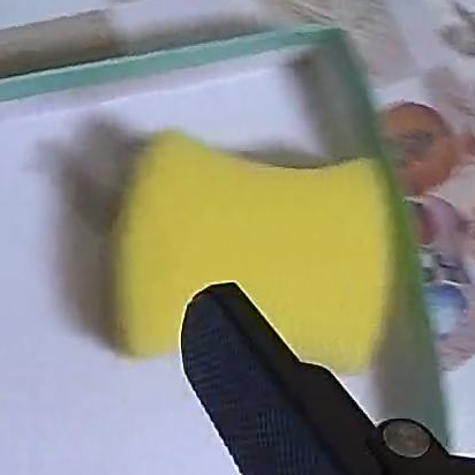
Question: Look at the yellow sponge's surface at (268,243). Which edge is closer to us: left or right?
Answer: The left edge

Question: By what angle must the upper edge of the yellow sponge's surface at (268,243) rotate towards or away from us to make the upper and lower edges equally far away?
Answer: Turn it 7 deg towards us

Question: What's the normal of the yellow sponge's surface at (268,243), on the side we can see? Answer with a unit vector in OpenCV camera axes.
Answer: x=0.33, y=-0.11, z=-0.94

